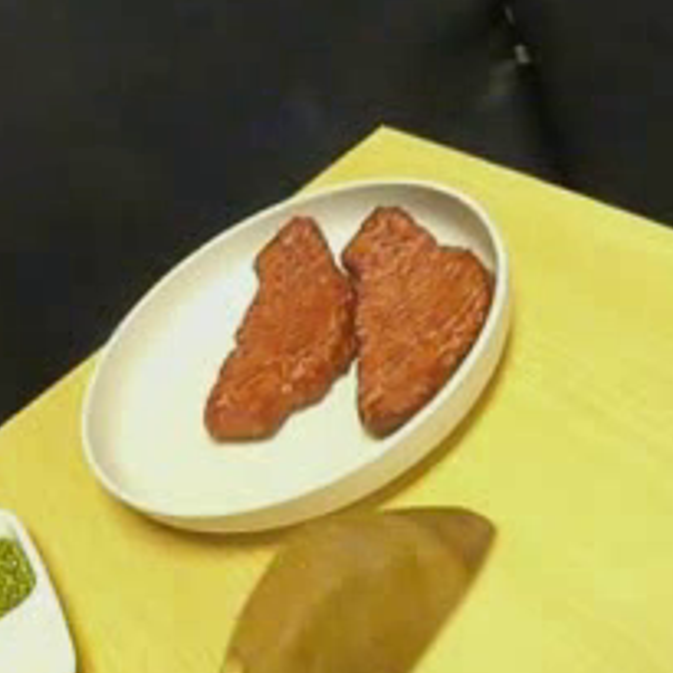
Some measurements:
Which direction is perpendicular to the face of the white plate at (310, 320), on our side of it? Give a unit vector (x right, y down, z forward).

(-0.51, -0.59, -0.62)

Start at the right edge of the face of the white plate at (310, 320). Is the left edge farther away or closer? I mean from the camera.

farther away

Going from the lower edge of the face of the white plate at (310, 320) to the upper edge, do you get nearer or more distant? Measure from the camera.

more distant

